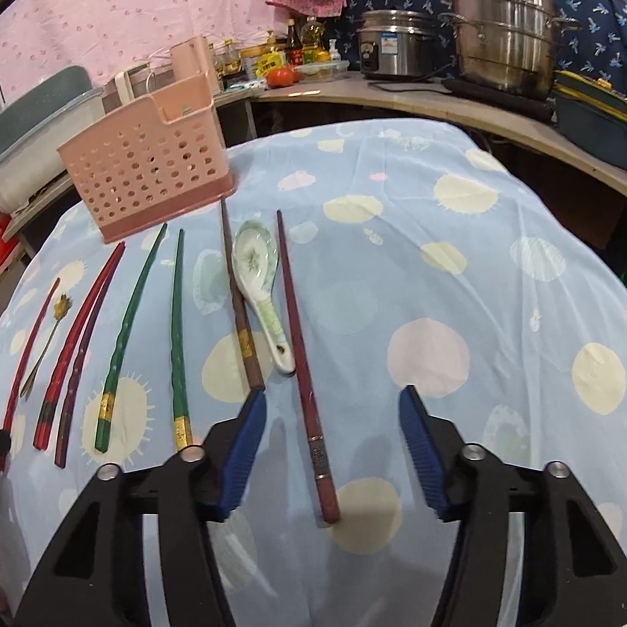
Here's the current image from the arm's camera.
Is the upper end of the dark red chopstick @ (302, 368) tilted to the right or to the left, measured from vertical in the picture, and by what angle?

to the left by 10 degrees

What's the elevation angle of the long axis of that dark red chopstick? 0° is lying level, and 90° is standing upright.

1 degree

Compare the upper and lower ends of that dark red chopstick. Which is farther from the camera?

the upper end

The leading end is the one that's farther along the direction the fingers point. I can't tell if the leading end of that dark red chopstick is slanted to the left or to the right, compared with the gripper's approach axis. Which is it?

to the left

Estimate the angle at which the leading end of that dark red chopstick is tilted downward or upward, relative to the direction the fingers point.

upward by 35 degrees

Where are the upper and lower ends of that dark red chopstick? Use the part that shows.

(278, 210) and (333, 524)

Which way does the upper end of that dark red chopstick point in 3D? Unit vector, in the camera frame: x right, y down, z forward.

(-0.16, -0.73, 0.66)

